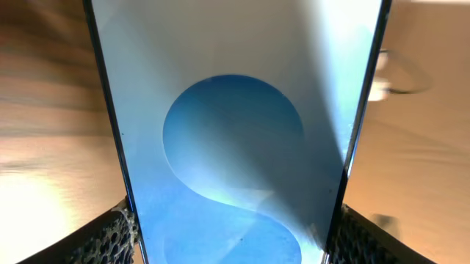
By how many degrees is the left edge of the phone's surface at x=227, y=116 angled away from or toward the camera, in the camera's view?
away by 4 deg

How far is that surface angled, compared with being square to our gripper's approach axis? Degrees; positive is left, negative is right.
1

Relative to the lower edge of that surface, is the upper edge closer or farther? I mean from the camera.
closer

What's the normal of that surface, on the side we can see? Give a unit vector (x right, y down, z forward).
x=-0.03, y=0.38, z=-0.93

